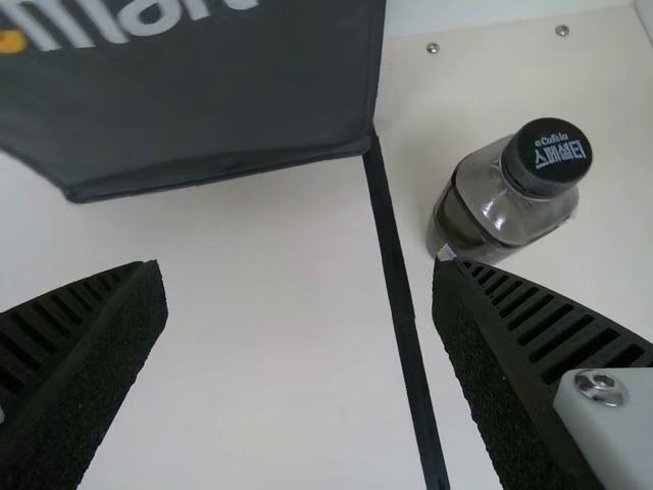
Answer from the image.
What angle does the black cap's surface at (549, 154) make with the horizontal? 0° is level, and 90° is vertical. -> 1°
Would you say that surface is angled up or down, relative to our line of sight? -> up
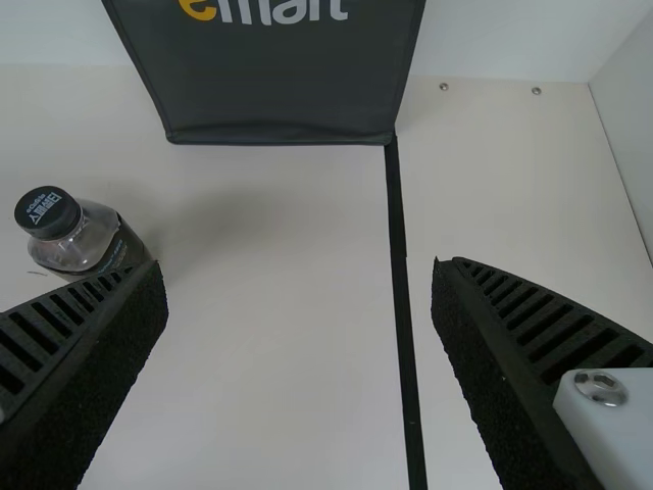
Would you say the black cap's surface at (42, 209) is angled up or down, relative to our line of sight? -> up
